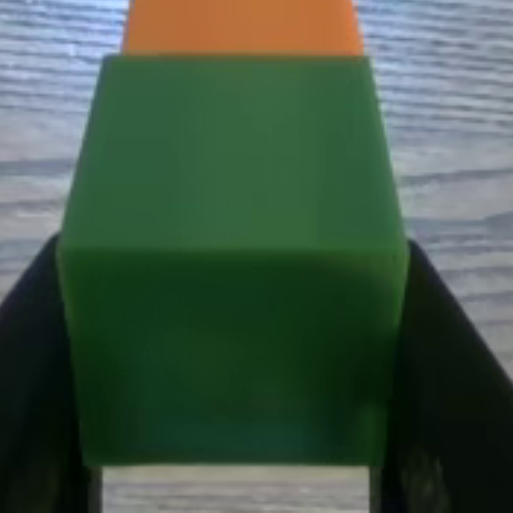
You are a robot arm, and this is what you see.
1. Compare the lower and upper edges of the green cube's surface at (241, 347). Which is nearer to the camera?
upper
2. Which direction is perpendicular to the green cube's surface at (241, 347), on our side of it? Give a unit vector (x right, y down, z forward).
[0.01, 0.58, -0.81]
